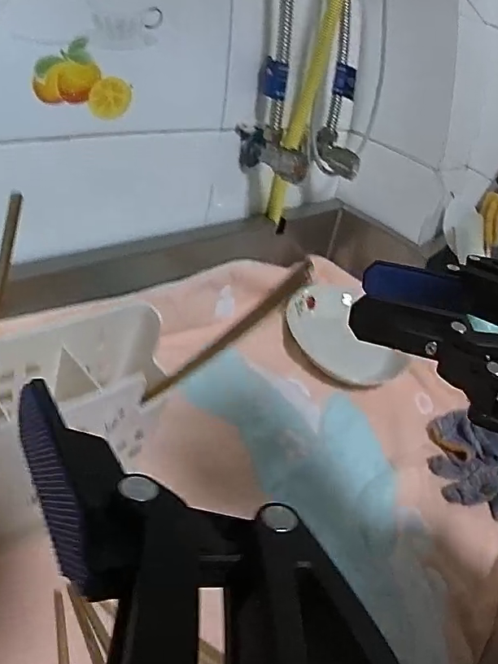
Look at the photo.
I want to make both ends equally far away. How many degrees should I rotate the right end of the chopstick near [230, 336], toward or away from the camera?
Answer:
turn it 26 deg away from the camera
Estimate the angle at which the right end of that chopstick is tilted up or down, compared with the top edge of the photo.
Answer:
38 deg up
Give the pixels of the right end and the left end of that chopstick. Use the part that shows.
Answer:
[313, 265] and [141, 401]
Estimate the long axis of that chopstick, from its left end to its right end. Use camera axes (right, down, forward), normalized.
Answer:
(0.75, -0.54, -0.39)
